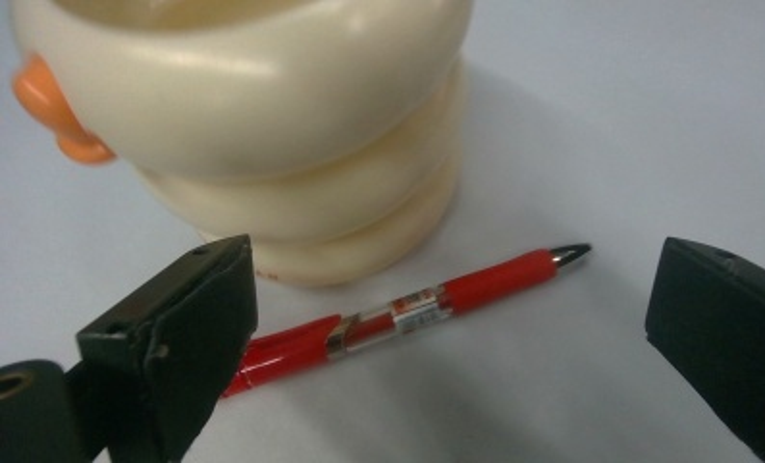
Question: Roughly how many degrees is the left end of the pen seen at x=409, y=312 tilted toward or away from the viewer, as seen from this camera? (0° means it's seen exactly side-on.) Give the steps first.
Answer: Ends: left x=217, y=377; right x=591, y=250
Axis, right to left (right, down, forward): [-0.95, 0.31, -0.03]
Result: Toward the viewer by 2°.

